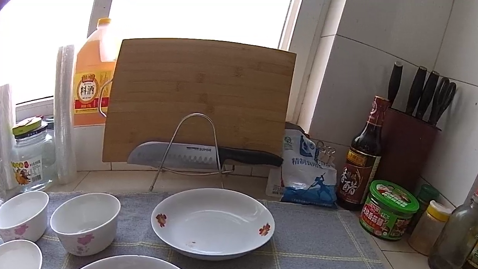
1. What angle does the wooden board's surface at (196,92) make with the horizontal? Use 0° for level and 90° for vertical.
71 degrees.
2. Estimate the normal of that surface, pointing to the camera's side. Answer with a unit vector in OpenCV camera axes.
(0.14, -0.06, -0.99)
